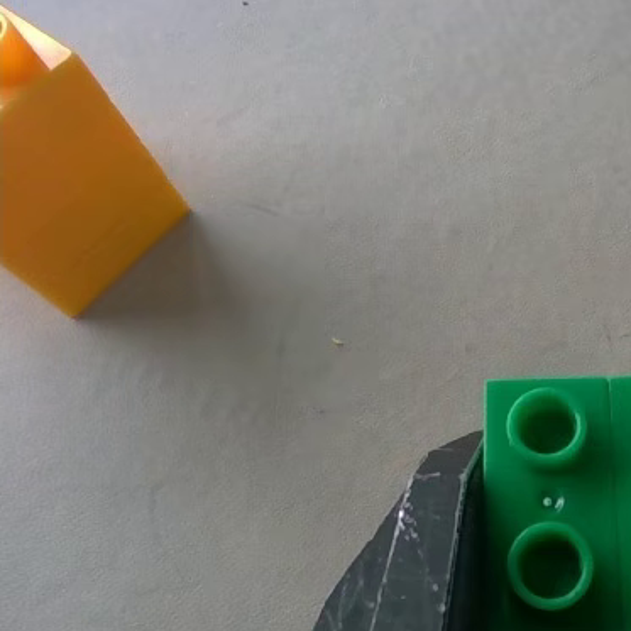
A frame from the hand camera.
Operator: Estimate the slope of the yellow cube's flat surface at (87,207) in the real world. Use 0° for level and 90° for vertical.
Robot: 87 degrees.
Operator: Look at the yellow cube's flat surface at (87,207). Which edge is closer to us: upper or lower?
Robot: The upper edge.
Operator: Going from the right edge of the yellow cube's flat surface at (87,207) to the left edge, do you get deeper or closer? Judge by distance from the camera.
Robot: Closer.
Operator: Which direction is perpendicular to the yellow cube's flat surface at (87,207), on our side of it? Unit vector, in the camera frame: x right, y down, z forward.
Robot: (0.63, 0.51, -0.58)
